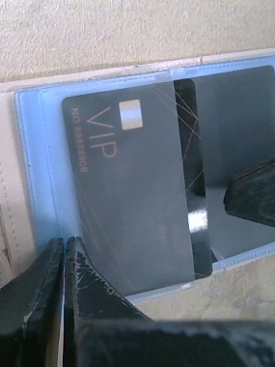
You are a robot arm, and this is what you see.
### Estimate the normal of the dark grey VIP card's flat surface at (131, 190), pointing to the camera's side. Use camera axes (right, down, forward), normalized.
x=0.44, y=0.11, z=-0.89

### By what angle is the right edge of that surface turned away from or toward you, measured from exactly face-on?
26° away from me

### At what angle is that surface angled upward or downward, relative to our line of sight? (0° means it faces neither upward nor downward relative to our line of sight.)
8° downward

